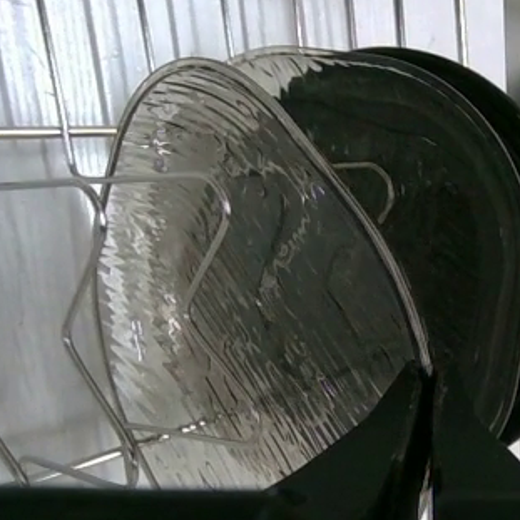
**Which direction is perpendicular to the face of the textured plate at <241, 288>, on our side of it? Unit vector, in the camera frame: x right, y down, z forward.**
(-0.68, 0.10, -0.72)

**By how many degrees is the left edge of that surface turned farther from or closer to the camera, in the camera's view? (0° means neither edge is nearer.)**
45 degrees farther from the camera

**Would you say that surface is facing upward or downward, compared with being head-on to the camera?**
Downward

